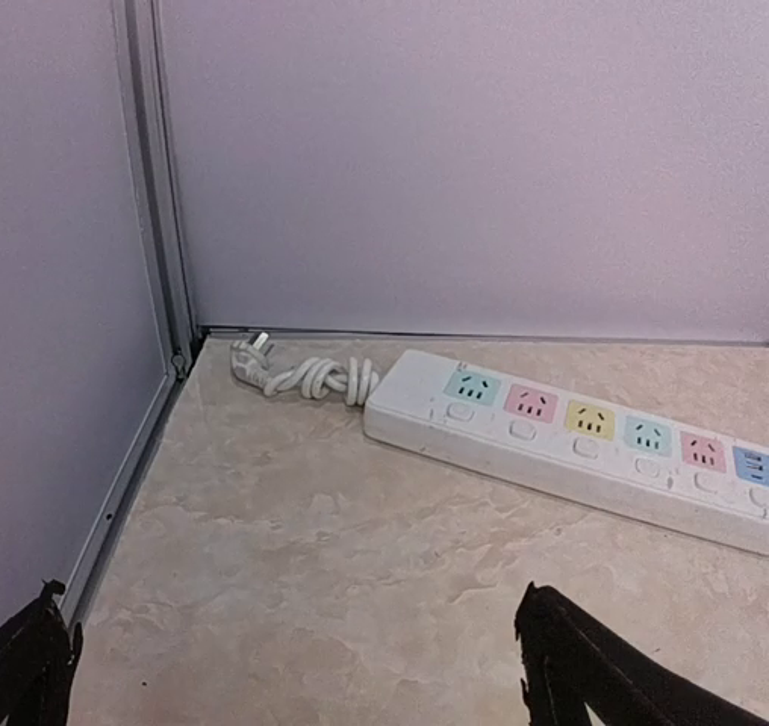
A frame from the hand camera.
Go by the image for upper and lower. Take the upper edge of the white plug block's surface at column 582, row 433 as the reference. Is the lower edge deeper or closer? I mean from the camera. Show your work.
Normal (right, down, forward): (0.04, -0.84, -0.55)
Result: Closer

